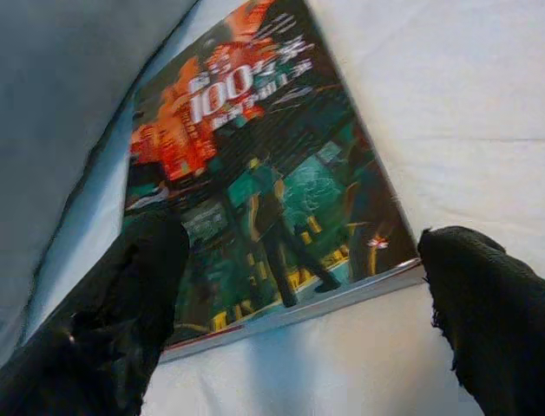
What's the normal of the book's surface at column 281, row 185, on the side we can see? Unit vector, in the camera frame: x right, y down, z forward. [-0.51, -0.40, -0.76]
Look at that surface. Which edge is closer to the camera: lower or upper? lower
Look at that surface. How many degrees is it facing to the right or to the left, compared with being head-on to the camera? left by 33°
